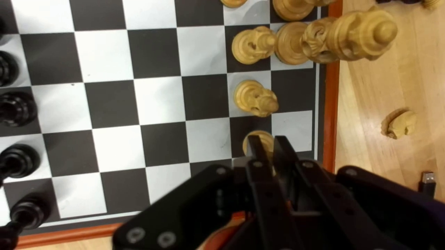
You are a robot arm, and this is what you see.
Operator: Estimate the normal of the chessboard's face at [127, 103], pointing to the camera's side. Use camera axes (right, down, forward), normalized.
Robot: [0.14, 0.21, -0.97]
